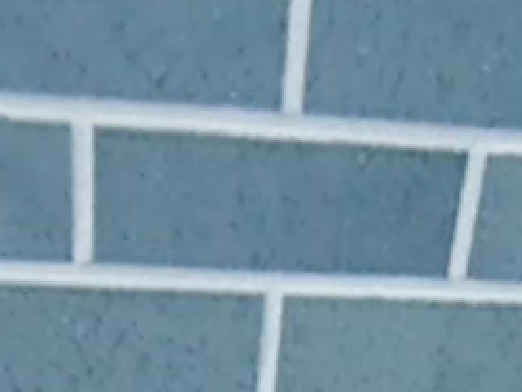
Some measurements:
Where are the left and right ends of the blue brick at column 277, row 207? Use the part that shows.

column 93, row 193 and column 458, row 221

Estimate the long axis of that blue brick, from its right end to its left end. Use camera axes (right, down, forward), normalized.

(-0.97, -0.04, -0.25)

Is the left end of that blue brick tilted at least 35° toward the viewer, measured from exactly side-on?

no

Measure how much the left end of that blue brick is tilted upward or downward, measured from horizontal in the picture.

5° upward

